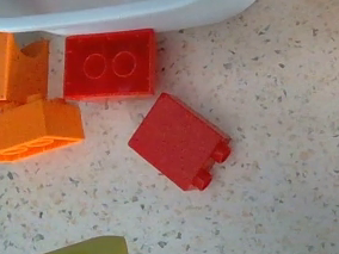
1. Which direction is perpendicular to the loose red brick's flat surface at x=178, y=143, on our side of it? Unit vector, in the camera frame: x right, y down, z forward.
[-0.38, -0.07, -0.92]
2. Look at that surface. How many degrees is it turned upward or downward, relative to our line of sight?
2° up
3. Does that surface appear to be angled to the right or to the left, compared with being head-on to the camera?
left
